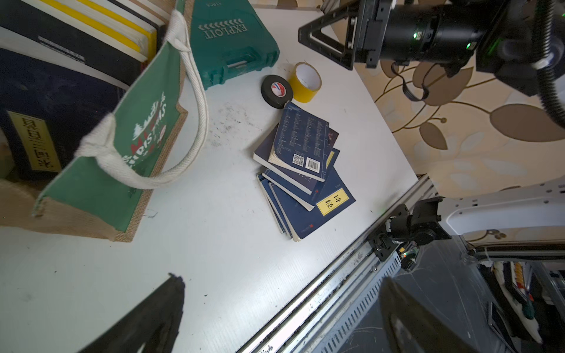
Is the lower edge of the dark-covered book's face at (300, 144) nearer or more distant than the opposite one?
Nearer.

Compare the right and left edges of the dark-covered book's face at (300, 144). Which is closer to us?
Left.

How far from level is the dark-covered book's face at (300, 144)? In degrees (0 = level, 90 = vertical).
13 degrees.

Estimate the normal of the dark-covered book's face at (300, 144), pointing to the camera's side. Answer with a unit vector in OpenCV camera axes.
(0.33, -0.52, -0.79)

